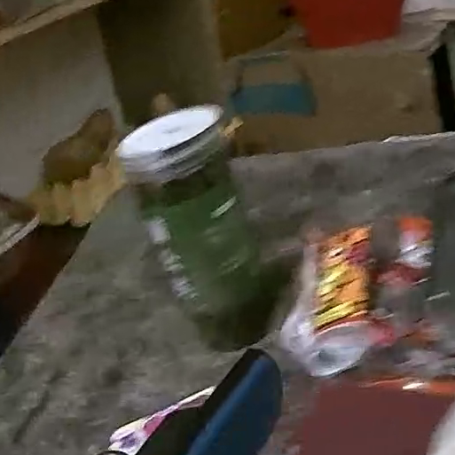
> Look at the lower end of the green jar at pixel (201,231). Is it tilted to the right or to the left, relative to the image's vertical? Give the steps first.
Ends: lower (249,344); upper (162,116)
Result: to the right
